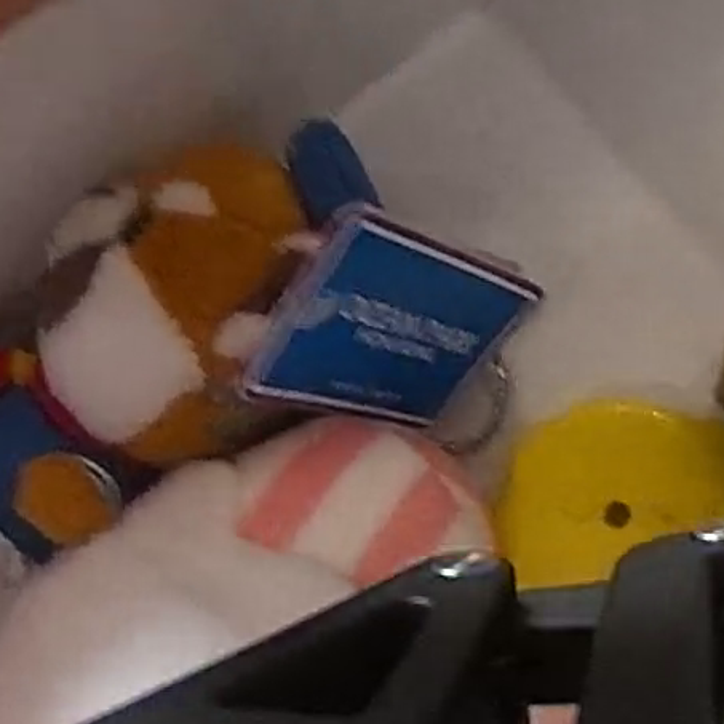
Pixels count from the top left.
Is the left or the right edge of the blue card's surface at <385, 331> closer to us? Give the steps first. Normal (right, down, forward): [0.52, 0.63, -0.58]
Result: The left edge
